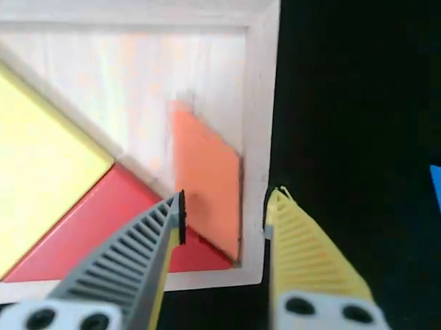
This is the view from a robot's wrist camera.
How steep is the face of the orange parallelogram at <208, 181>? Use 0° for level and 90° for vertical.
3°
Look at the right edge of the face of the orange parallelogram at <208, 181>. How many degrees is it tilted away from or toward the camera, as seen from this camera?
5° away from the camera
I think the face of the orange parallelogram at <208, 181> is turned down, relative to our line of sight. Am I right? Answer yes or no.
yes
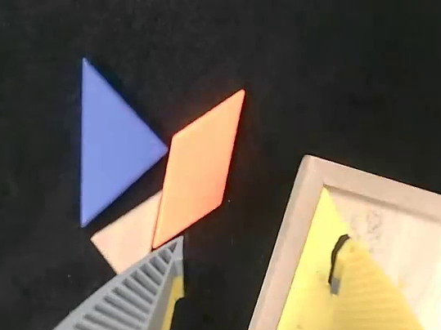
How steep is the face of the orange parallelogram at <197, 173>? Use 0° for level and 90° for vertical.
5°
